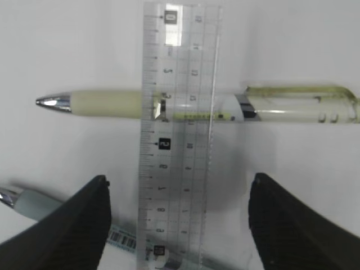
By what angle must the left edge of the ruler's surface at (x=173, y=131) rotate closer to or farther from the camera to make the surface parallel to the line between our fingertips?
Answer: 0°.
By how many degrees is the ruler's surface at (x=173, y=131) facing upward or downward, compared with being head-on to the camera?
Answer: Down by 12°.
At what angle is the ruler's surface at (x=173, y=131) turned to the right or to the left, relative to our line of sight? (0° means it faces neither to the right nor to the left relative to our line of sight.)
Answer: 0°.
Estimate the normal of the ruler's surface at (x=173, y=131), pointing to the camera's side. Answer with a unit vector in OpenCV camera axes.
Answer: [0.03, 0.22, -0.97]
